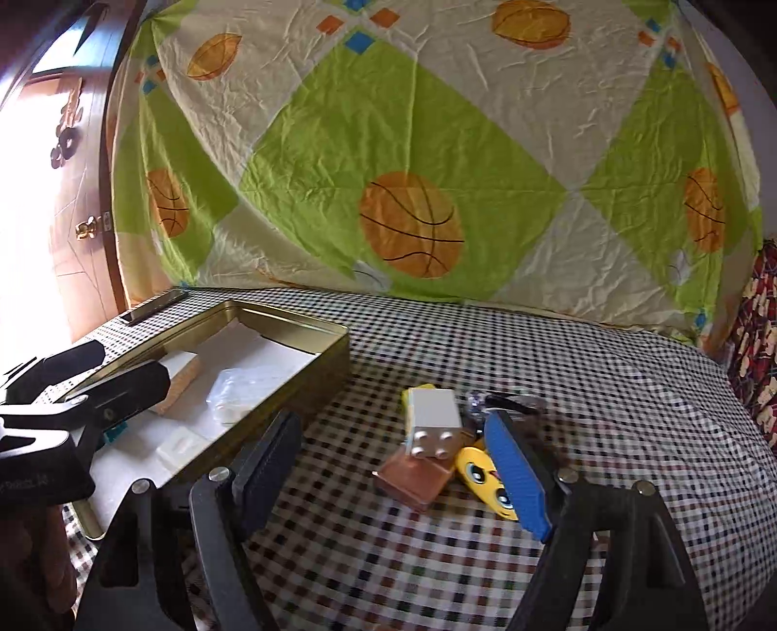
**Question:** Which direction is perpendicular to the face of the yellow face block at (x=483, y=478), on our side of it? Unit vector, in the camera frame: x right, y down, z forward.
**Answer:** [-0.82, 0.20, -0.54]

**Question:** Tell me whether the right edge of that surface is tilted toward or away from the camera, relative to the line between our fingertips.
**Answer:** Toward the camera.

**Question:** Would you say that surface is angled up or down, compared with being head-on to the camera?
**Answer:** Down.

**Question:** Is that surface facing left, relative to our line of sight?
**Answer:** Yes.

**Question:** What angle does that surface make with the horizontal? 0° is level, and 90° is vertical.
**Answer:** 89 degrees.

